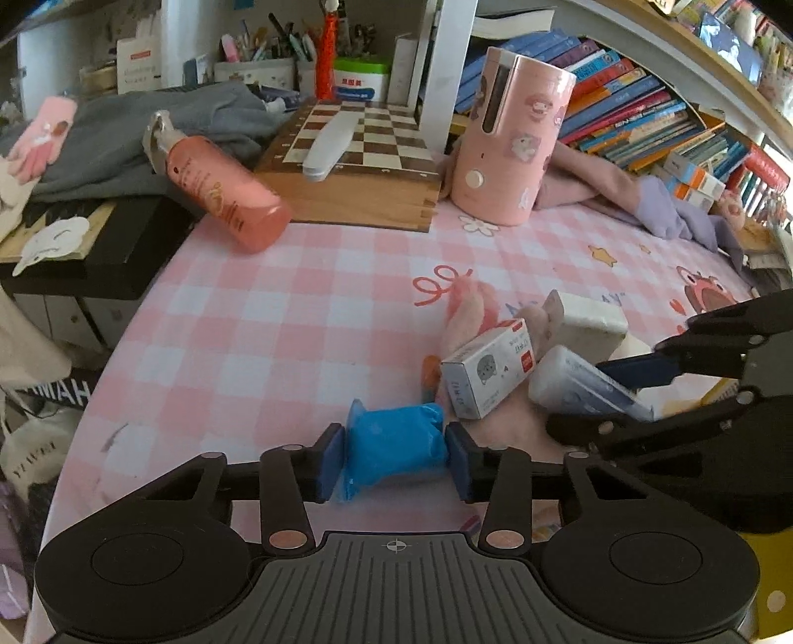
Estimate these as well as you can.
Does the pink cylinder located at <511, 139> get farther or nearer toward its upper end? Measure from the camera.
Nearer
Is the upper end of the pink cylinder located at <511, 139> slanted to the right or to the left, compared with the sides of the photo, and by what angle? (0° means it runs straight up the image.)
18° right
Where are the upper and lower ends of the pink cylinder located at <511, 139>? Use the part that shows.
<536, 59> and <484, 220>
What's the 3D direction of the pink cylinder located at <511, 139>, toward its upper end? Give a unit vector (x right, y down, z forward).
(0.15, -0.69, -0.71)
